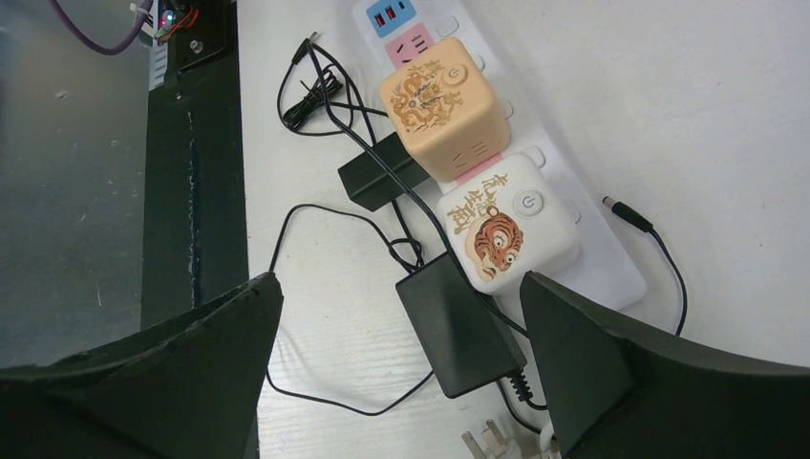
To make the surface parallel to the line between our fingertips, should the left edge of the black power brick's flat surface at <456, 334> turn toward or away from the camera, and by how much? turn it toward the camera by 25 degrees
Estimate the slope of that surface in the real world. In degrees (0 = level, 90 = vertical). 6 degrees
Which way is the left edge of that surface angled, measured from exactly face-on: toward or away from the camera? away
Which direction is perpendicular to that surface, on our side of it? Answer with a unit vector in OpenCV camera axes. (-0.44, -0.18, -0.88)
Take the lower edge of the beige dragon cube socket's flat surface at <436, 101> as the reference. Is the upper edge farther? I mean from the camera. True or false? true
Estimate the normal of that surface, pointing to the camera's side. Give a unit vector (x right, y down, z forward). (-0.39, -0.21, -0.90)
